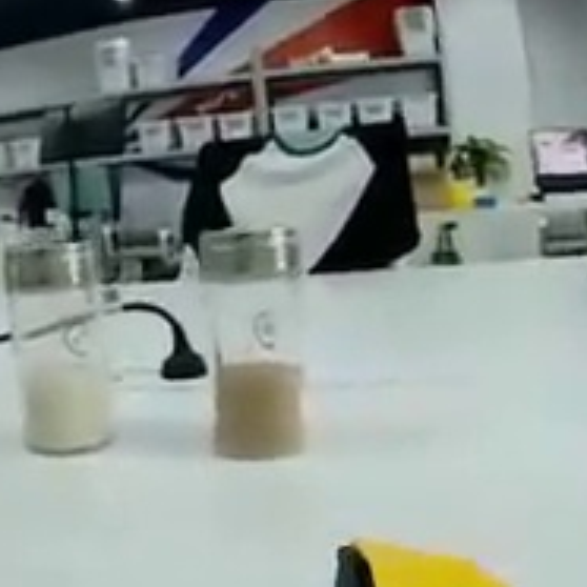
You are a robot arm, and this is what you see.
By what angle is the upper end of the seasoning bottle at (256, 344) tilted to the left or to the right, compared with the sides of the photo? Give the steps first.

Ends: upper (251, 229); lower (258, 459)
Result: To the left by 2 degrees

